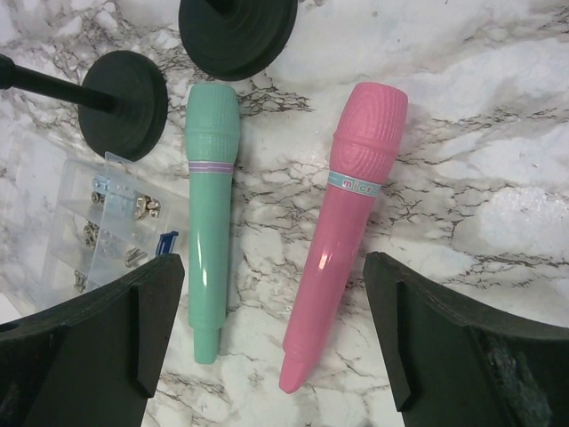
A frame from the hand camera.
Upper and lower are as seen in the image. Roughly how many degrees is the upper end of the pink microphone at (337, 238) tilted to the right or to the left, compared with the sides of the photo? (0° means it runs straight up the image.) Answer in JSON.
{"direction": "right", "degrees": 17}
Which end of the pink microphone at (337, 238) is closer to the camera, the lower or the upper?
the upper end
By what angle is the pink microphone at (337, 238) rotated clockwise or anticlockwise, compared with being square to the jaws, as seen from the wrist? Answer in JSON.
{"direction": "clockwise", "degrees": 18}
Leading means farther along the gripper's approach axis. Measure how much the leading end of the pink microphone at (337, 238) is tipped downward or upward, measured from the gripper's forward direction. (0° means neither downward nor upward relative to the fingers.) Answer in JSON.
{"direction": "up", "degrees": 54}
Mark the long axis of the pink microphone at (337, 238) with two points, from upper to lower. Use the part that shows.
(383, 84) and (289, 394)
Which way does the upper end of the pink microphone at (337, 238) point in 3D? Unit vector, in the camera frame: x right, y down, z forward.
[0.24, -0.94, -0.23]
